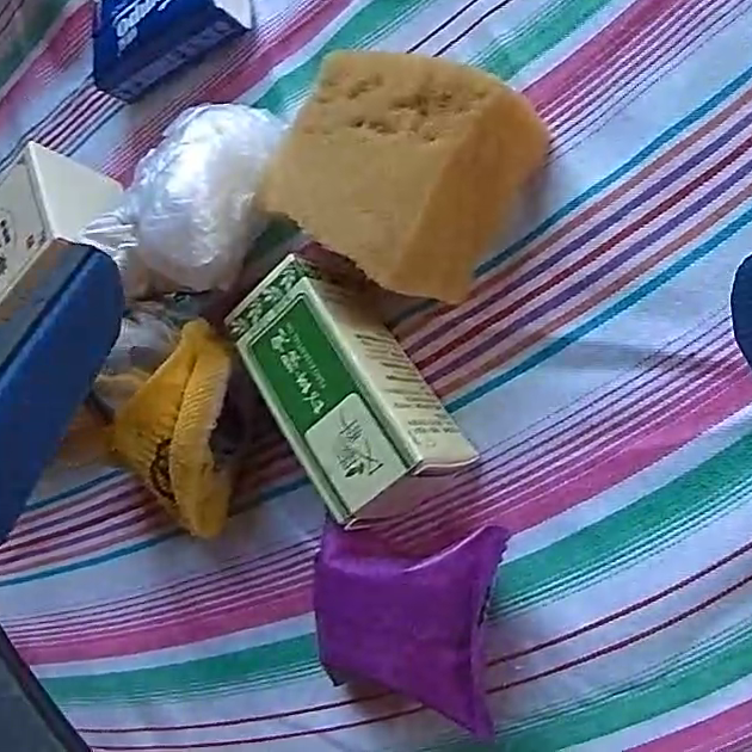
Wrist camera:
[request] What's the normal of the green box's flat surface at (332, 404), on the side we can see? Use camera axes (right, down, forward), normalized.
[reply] [-0.56, -0.05, -0.83]
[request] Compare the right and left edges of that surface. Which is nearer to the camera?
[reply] The right edge
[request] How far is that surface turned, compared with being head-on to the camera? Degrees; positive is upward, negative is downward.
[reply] 2
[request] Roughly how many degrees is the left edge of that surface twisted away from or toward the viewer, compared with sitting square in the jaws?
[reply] Away from the viewer by 30°
